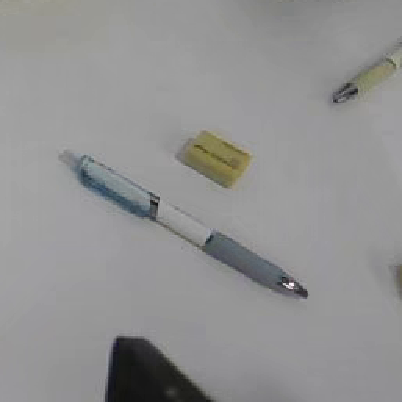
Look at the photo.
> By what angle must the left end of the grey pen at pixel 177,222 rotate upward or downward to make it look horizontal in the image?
Turn it 30° down
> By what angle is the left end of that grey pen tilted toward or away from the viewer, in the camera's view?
7° away
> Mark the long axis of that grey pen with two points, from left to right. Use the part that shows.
61,154 and 305,297
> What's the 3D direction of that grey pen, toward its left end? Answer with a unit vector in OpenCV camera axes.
[-0.86, -0.51, 0.10]
